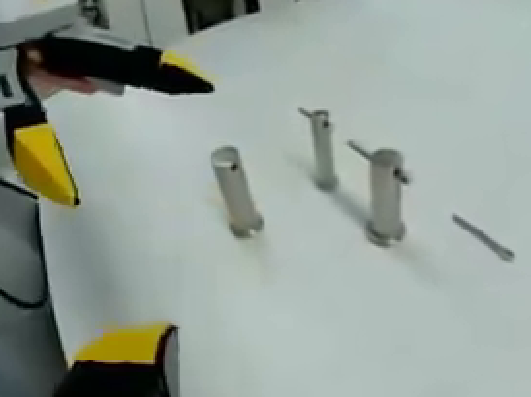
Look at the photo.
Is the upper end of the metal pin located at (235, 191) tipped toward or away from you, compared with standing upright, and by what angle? away from me by 1 degree
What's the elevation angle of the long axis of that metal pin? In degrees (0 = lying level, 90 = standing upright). 89 degrees
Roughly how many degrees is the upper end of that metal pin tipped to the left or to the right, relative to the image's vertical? to the left by 17 degrees
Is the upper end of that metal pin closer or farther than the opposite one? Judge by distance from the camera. closer
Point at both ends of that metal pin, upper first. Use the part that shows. (222, 147) and (249, 236)
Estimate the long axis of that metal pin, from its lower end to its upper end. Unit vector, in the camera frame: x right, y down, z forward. [-0.19, -0.73, -0.66]
